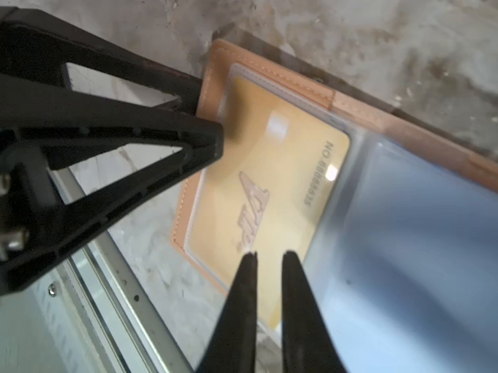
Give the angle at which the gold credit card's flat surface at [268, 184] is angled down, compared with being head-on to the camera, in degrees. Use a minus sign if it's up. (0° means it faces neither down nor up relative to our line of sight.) 20
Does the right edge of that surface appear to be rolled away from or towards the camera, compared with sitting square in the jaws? towards
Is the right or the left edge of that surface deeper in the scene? left
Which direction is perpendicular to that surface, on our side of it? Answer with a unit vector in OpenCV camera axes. [-0.59, 0.28, -0.76]
